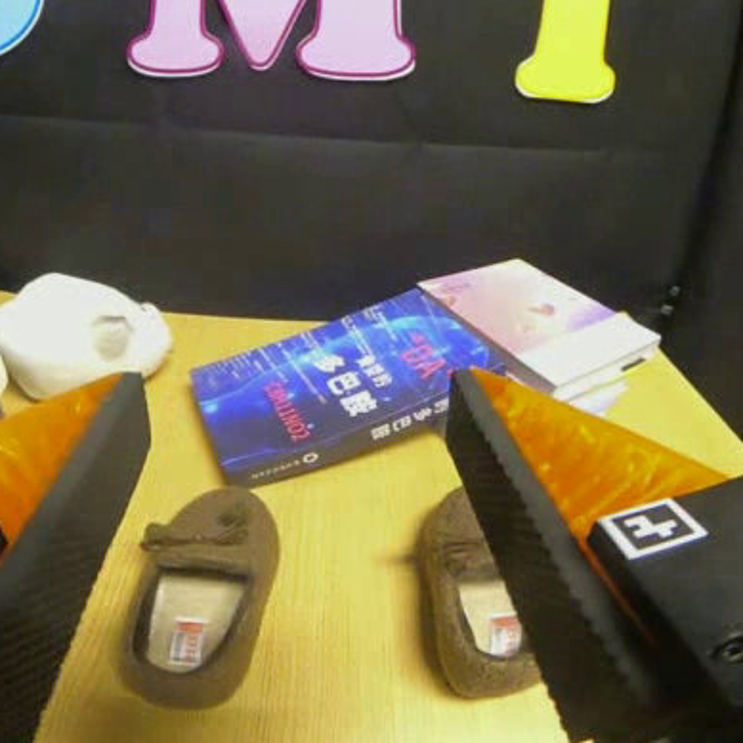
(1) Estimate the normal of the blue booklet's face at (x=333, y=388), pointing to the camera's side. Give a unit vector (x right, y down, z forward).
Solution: (-0.15, -0.68, -0.72)
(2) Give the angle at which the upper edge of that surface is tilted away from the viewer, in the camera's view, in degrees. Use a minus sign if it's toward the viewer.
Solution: 42
